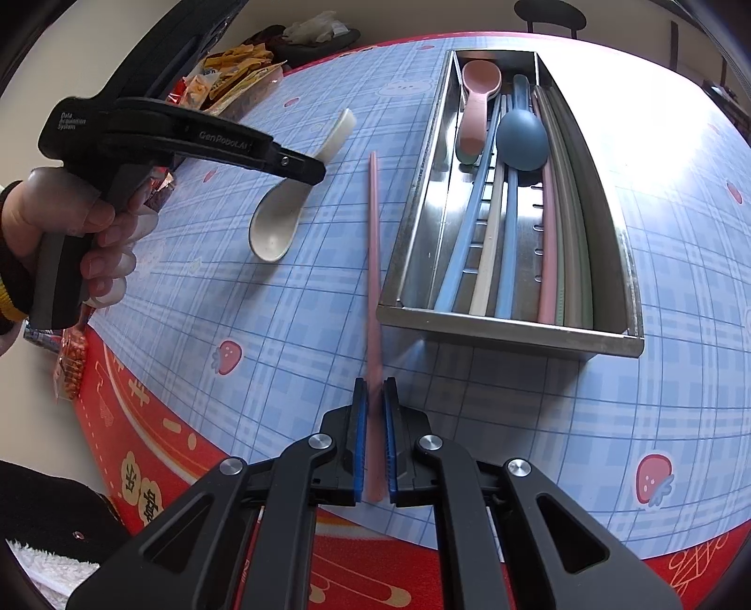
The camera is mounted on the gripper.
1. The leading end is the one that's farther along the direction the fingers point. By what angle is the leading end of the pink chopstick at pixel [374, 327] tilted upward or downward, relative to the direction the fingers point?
51 degrees up
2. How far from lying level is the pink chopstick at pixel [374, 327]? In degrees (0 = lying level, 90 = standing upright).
0 degrees
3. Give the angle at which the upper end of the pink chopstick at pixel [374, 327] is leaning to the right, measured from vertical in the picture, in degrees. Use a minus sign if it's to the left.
0
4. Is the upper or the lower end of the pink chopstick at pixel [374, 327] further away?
upper
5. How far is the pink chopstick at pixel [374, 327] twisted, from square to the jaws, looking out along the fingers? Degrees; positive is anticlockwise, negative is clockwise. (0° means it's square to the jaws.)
0
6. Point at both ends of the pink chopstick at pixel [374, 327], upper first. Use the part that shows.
[373, 151] and [375, 502]
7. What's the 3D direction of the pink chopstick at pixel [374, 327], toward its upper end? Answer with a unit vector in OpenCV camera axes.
[0.00, -0.91, 0.42]
